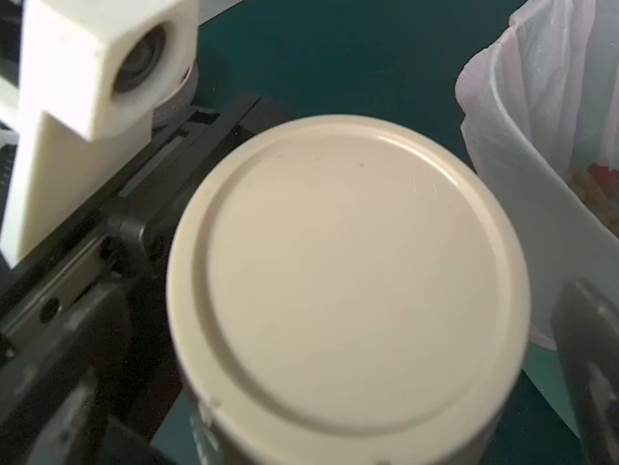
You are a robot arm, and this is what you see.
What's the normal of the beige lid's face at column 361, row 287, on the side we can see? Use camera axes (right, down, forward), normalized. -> (-0.03, -0.41, -0.91)
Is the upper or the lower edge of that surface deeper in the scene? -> the upper edge
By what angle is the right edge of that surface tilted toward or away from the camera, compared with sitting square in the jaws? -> away from the camera by 1°
